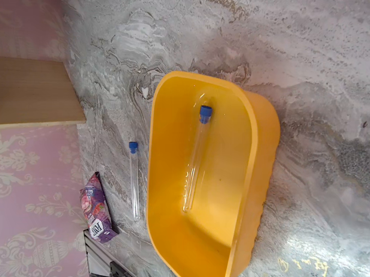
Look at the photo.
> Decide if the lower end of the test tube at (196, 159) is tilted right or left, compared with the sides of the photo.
Left
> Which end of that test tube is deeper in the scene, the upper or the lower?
The lower end
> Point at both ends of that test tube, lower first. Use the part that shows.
(184, 212) and (207, 105)
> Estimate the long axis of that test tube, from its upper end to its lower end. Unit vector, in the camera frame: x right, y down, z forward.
x=-0.18, y=0.90, z=0.40
